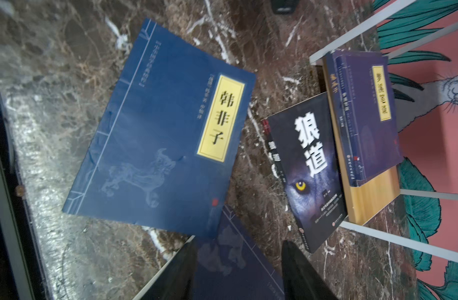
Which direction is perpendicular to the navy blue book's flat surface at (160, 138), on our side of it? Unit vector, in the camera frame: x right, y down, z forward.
x=0.34, y=-0.14, z=-0.93
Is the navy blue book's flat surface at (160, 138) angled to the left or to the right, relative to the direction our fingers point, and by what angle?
Right by 26°
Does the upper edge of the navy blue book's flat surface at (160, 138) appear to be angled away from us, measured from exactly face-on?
Yes
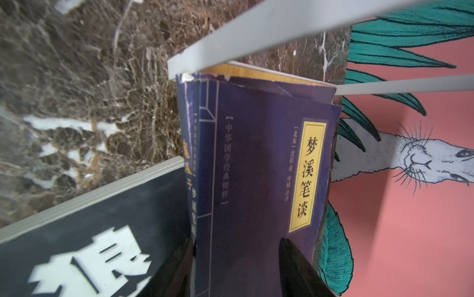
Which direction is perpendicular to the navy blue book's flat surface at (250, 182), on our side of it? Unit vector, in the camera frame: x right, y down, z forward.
x=0.56, y=0.16, z=-0.81
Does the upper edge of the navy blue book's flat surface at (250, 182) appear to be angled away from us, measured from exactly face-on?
No
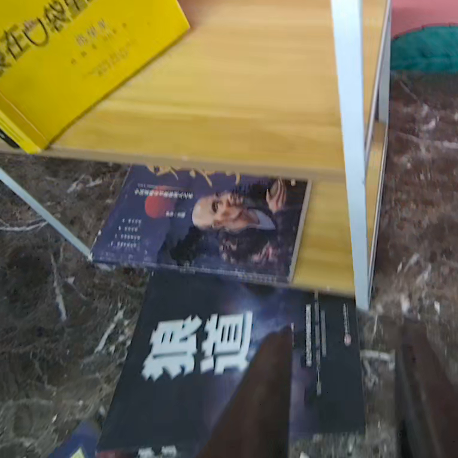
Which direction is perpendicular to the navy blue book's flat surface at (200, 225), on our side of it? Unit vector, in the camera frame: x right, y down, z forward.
x=-0.31, y=-0.45, z=-0.83
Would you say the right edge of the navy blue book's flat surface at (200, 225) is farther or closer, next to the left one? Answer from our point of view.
Closer
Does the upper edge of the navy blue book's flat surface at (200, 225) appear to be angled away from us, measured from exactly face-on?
Yes
